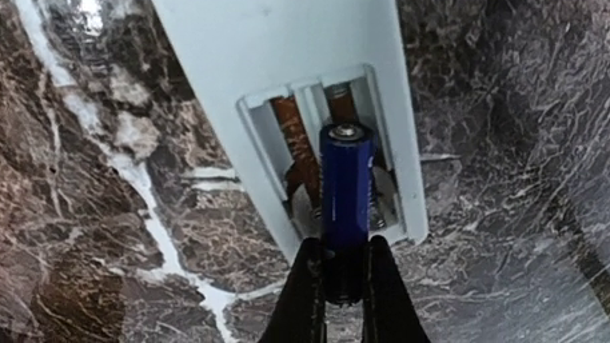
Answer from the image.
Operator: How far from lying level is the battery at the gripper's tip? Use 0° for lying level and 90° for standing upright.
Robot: 22°
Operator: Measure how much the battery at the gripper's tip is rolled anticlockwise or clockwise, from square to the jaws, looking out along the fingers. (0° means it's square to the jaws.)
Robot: clockwise by 2°
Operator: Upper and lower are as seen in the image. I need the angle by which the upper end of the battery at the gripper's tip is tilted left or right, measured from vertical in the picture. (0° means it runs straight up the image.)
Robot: right by 2°
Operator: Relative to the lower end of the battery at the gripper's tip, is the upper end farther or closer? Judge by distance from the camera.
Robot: closer
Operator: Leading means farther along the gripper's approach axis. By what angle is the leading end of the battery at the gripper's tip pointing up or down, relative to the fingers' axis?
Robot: up by 71°
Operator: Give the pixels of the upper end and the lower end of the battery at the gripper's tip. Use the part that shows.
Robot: [348, 122] and [341, 303]
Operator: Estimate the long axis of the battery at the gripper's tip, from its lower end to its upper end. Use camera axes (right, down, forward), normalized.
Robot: x=0.01, y=-0.91, z=-0.42
